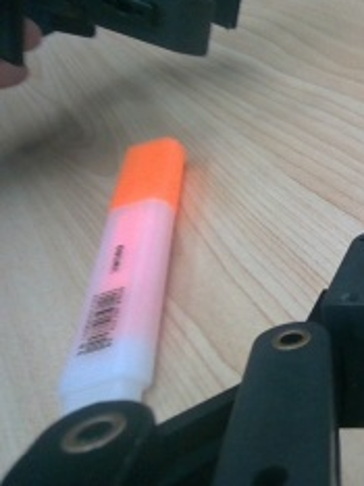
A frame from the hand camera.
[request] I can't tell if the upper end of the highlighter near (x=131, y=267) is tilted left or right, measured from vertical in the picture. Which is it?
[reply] Right
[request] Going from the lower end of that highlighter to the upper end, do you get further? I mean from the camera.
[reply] Yes
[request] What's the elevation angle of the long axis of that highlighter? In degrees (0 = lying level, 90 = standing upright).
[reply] 1 degree
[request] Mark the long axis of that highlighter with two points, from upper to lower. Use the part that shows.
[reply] (x=161, y=136) and (x=97, y=411)
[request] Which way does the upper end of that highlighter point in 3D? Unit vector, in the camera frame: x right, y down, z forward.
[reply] [0.10, -0.76, 0.64]
